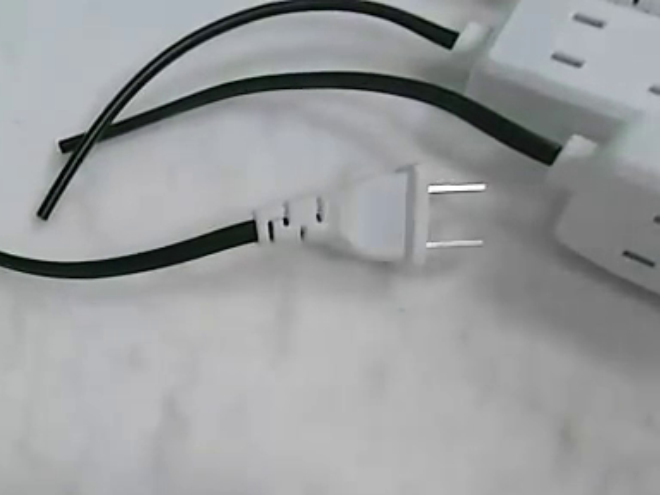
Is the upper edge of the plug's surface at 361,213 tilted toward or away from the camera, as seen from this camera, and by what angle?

away from the camera by 10 degrees

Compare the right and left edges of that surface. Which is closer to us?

the left edge

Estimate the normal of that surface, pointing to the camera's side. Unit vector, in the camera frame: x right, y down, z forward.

(0.22, -0.14, -0.97)

